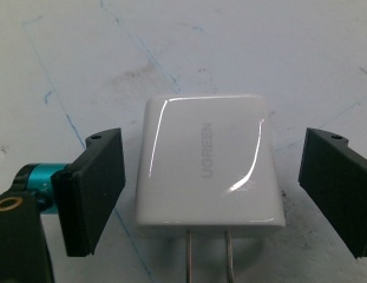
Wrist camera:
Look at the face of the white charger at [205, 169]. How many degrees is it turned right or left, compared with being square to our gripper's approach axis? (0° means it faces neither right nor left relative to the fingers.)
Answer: Left by 2°.
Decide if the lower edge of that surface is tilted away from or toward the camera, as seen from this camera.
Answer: Toward.
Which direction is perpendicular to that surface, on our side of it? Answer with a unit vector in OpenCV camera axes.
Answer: [-0.05, -0.46, -0.89]
